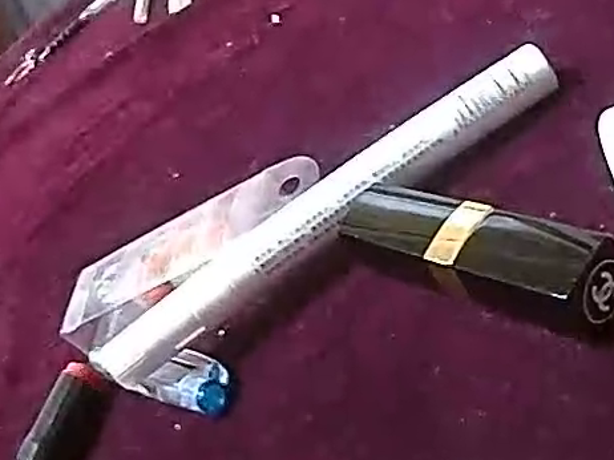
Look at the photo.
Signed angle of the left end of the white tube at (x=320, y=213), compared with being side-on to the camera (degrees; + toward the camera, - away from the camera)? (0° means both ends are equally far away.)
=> -7
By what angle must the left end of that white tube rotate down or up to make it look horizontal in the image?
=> Turn it 36° up.
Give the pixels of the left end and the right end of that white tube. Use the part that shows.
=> (x=103, y=379) and (x=546, y=59)
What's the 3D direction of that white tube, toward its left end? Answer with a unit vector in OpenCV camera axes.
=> x=-0.81, y=0.58, z=0.13
